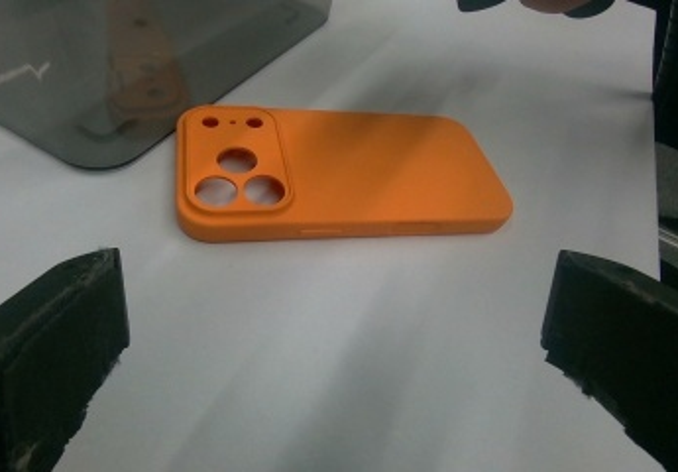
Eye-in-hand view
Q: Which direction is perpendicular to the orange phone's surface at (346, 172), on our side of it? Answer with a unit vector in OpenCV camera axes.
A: x=0.26, y=-0.60, z=-0.75
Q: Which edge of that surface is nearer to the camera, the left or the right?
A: The left edge
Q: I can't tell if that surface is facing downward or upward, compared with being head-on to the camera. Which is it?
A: Upward
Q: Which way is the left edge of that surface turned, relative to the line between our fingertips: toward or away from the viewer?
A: Toward the viewer
